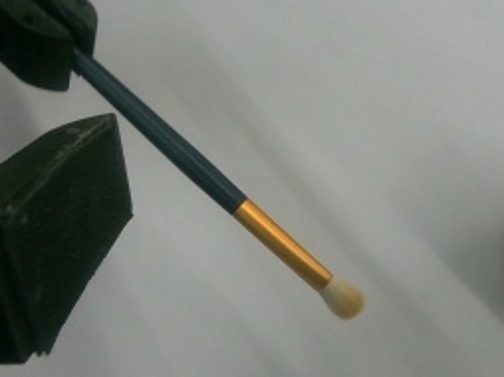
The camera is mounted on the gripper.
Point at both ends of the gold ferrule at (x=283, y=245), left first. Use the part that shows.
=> (x=240, y=206) and (x=326, y=285)
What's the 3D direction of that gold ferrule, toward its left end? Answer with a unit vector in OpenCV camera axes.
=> x=-0.74, y=-0.68, z=0.01
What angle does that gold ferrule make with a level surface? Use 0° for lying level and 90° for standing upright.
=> 23°
